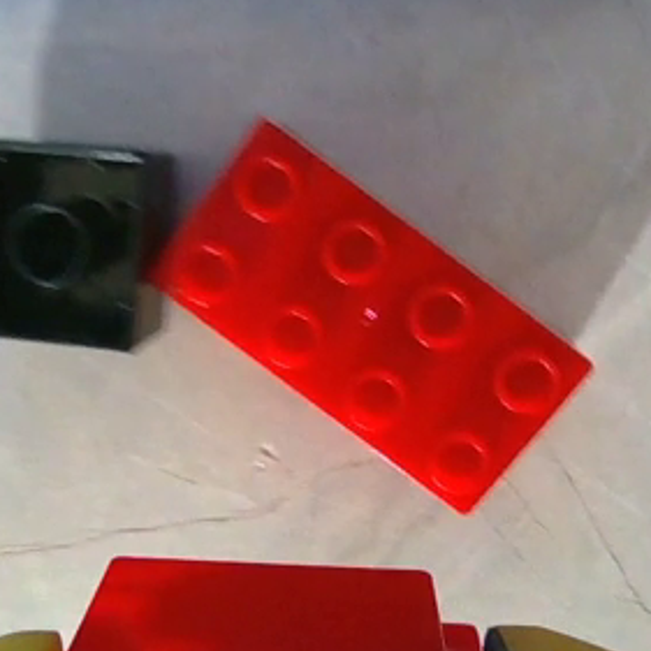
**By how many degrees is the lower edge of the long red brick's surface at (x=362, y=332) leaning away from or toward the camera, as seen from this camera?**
away from the camera by 6 degrees

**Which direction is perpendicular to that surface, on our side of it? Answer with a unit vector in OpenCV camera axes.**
x=-0.06, y=0.10, z=-0.99

